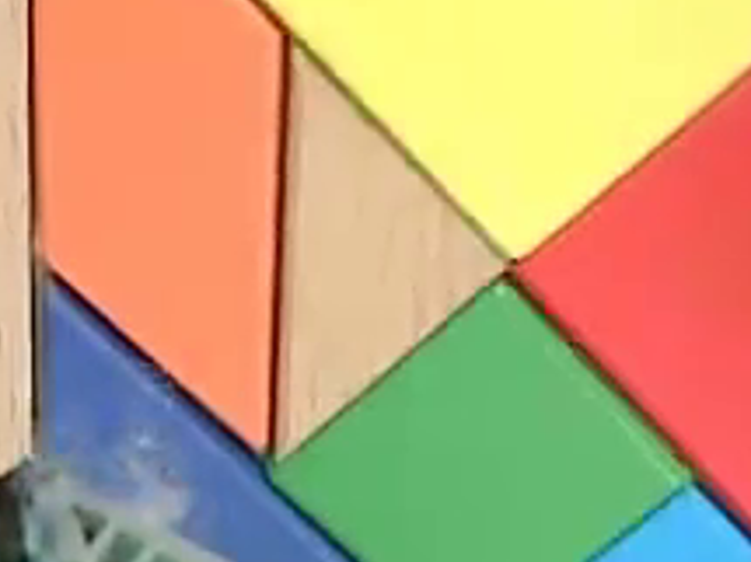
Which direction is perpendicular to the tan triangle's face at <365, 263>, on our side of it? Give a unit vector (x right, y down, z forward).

[0.16, 0.36, -0.92]

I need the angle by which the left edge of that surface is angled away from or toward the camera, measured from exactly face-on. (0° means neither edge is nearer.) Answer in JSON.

{"direction": "toward", "degrees": 9}

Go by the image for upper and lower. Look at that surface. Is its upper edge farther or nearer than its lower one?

nearer

